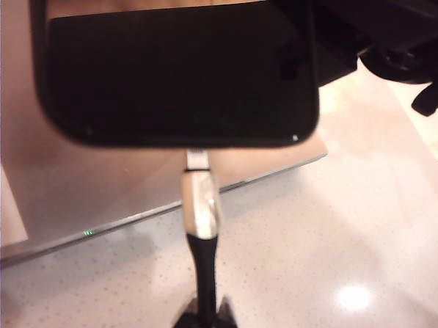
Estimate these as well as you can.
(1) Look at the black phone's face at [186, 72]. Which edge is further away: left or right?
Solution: The right edge
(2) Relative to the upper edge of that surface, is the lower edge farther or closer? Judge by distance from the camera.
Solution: Closer
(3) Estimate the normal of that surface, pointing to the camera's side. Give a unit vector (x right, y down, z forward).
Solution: x=0.42, y=-0.18, z=-0.89
